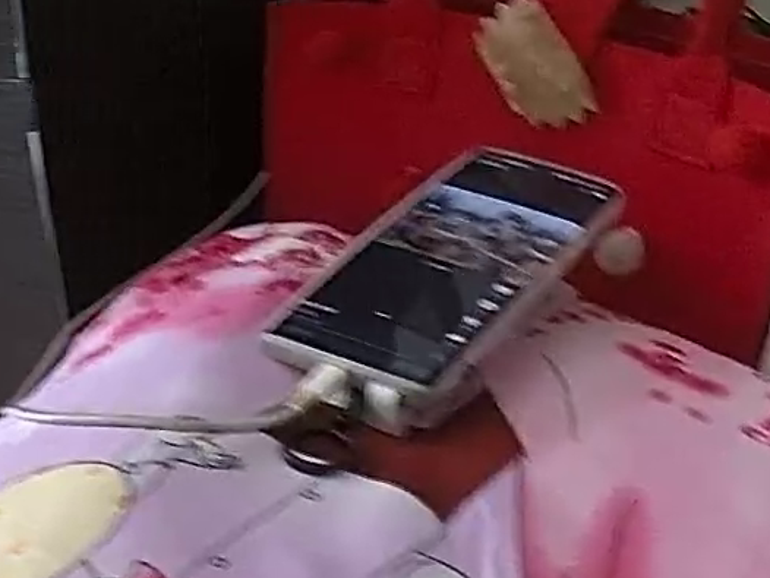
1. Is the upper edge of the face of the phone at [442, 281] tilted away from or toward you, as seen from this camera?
away
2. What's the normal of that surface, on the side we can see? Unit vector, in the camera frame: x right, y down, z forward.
[-0.08, -0.78, -0.63]
